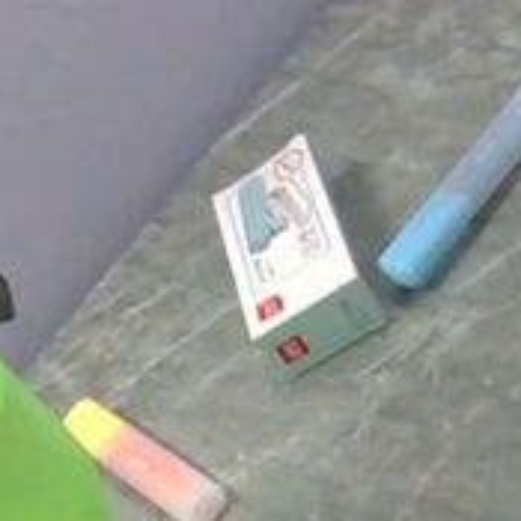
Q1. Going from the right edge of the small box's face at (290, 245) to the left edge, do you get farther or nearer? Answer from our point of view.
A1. farther

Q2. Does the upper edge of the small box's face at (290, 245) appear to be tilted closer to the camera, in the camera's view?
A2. no

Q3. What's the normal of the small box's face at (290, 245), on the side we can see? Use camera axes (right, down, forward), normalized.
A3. (-0.50, -0.64, -0.58)

